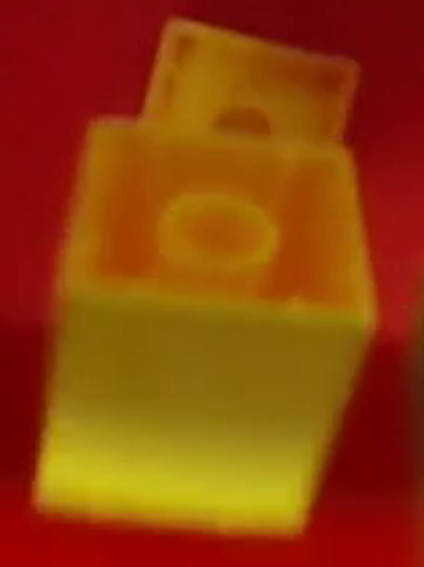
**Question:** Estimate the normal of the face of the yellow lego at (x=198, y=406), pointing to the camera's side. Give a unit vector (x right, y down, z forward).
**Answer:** (-0.04, 0.58, -0.81)

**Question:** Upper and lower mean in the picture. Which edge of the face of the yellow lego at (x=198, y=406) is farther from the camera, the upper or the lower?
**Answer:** Lower.

